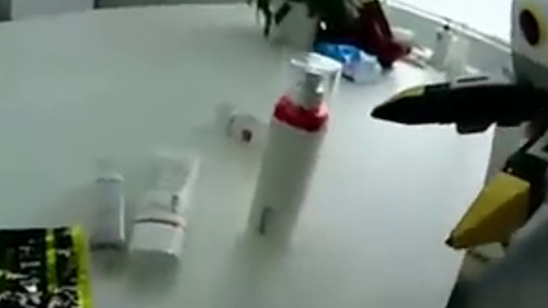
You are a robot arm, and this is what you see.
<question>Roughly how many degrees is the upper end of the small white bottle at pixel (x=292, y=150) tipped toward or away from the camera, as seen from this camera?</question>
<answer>23 deg toward the camera</answer>
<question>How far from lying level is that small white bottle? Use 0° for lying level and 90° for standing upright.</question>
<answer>85 deg</answer>
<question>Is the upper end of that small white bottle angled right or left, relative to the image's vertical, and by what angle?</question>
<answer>16 deg right</answer>
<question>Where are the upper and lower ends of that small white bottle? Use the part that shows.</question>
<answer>(x=314, y=65) and (x=266, y=235)</answer>
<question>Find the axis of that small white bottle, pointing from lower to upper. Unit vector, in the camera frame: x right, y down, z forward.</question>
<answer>(0.24, -0.89, -0.39)</answer>
